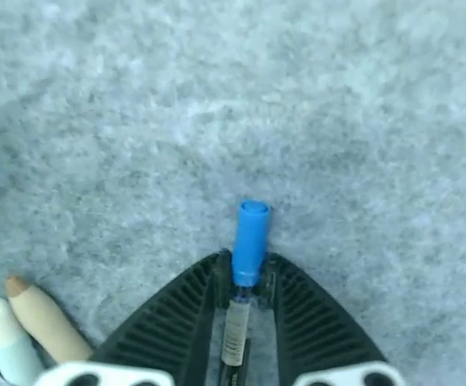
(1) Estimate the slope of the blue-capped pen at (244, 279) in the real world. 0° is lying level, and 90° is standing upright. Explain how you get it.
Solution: Ends: upper (257, 200); lower (229, 367)
Axis, lower to upper (right, down, forward): [0.13, -0.93, -0.34]
Up: [-0.08, 0.44, -0.90]
Result: 7°
